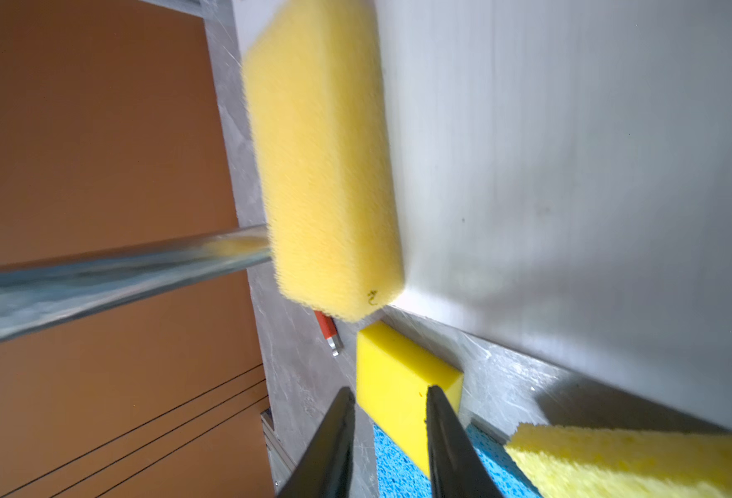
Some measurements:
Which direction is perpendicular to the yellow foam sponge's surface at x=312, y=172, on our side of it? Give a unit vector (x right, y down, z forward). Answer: (-0.73, 0.22, -0.65)
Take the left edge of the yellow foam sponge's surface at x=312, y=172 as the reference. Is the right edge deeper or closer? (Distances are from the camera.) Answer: closer
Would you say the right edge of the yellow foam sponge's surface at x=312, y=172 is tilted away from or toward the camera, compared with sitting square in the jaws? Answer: toward the camera
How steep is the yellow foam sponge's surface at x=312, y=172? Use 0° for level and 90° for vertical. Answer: 2 deg
